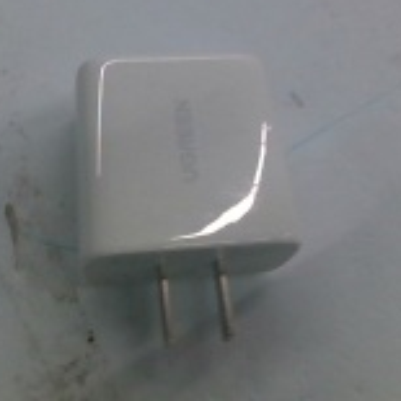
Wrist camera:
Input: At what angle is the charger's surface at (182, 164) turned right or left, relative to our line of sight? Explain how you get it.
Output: Normal (right, down, forward): [0.14, -0.34, -0.93]
Result: Right by 7°
